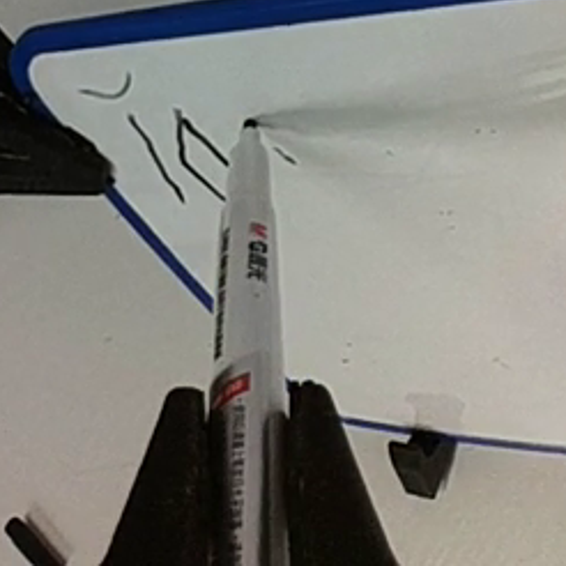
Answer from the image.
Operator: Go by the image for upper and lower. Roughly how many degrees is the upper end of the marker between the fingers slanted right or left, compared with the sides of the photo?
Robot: 1 deg left
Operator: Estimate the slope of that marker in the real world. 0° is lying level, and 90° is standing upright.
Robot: 25 deg
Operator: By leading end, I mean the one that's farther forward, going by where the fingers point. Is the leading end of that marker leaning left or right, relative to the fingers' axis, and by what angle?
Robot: 0 deg
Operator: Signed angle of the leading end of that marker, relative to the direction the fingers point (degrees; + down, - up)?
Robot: 7
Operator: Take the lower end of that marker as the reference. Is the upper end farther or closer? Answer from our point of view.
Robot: farther
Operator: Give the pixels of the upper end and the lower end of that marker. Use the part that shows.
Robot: (246, 123) and (250, 565)
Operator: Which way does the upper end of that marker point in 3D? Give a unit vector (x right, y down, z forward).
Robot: [-0.04, -0.63, 0.78]
